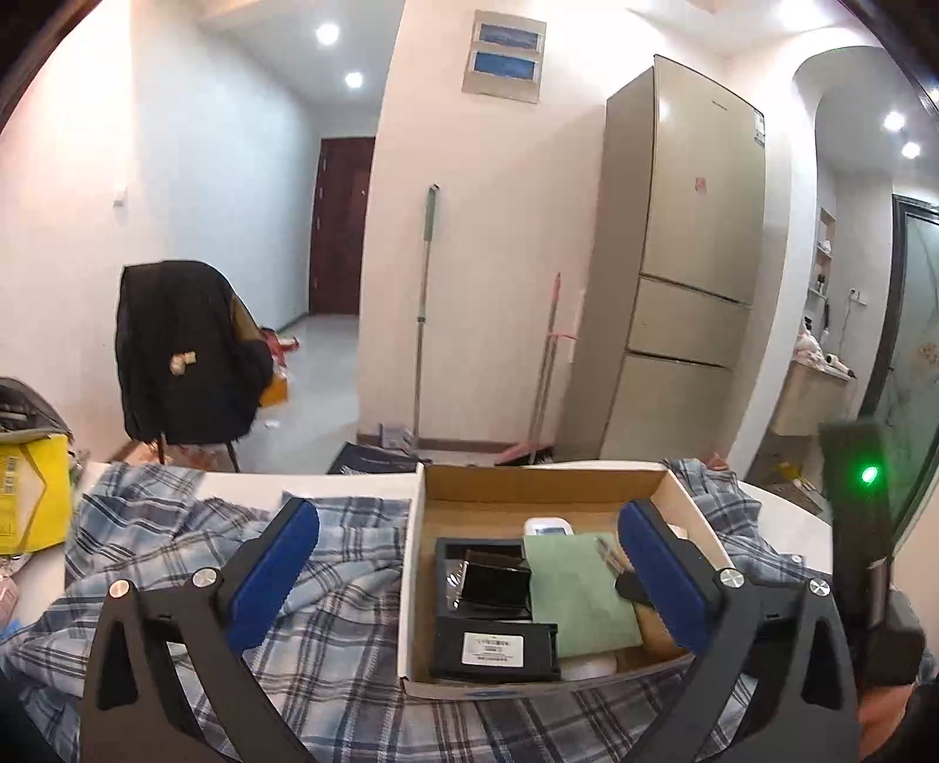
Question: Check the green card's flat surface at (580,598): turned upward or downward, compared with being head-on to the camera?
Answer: up

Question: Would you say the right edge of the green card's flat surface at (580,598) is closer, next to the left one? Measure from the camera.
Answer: no

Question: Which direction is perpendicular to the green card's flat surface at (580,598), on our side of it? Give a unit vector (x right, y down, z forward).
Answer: [0.07, -0.86, -0.51]

